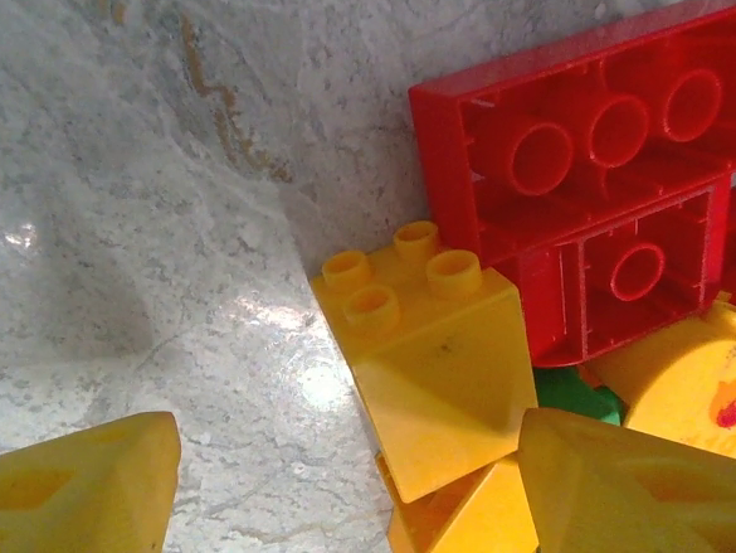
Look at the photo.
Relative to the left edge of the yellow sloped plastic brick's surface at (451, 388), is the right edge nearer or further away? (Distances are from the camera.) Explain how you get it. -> Normal (right, down, forward): x=0.29, y=0.41, z=-0.87
Result: Further away.
